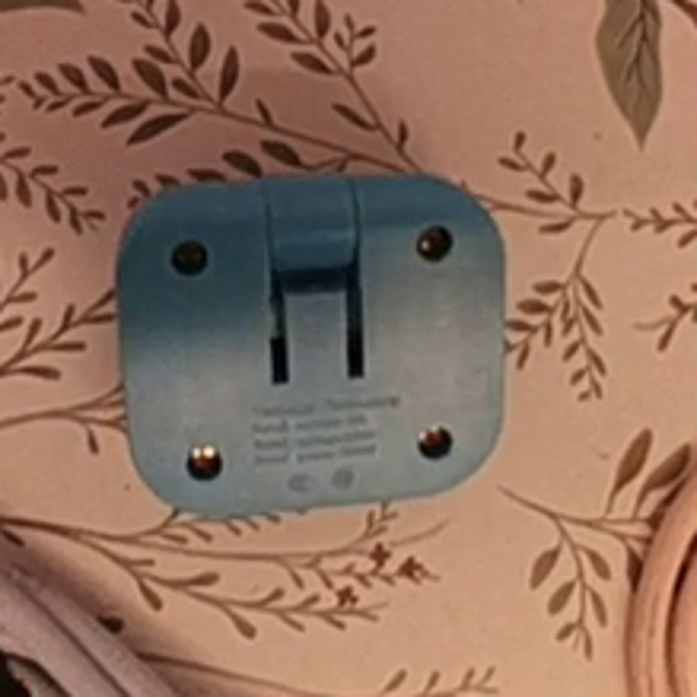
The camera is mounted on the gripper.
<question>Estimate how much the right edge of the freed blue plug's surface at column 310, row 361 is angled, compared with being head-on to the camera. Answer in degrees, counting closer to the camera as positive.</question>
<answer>-9</answer>
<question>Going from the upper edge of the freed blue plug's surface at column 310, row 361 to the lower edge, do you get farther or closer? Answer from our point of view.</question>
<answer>Farther.</answer>
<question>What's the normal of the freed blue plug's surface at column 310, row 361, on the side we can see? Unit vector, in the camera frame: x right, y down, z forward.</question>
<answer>x=0.18, y=0.31, z=-0.93</answer>
